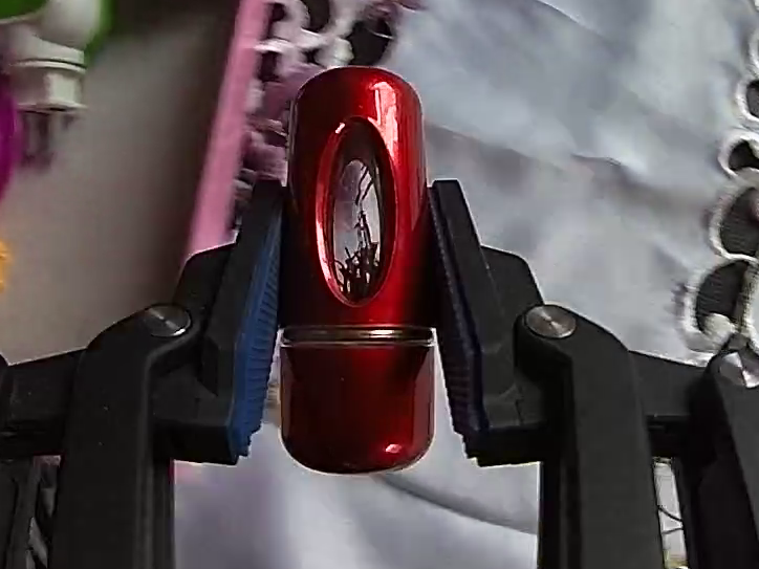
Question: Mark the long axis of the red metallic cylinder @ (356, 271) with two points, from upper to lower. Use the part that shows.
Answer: (358, 67) and (353, 472)

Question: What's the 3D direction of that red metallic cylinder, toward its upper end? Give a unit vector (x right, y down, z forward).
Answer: (0.01, -1.00, -0.04)

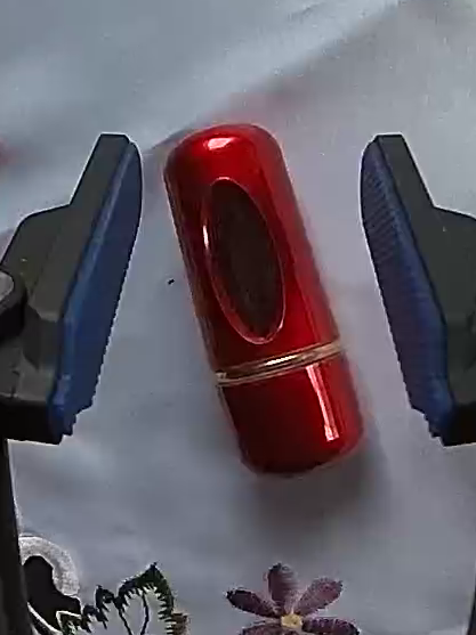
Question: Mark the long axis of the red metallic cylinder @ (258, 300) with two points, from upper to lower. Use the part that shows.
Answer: (211, 128) and (308, 470)

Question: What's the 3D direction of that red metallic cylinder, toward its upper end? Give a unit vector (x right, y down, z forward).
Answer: (-0.26, -0.97, 0.01)

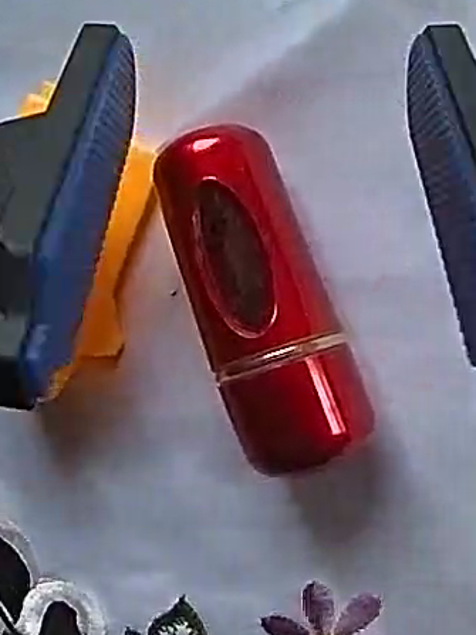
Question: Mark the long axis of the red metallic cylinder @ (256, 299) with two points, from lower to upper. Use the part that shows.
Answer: (321, 465) and (195, 129)

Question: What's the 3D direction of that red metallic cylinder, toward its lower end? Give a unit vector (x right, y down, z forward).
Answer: (0.32, 0.94, -0.11)

